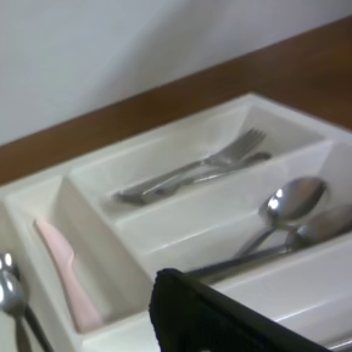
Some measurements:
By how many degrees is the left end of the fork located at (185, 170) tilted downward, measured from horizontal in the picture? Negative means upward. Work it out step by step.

Ends: left (115, 198); right (268, 138)
Result: 22

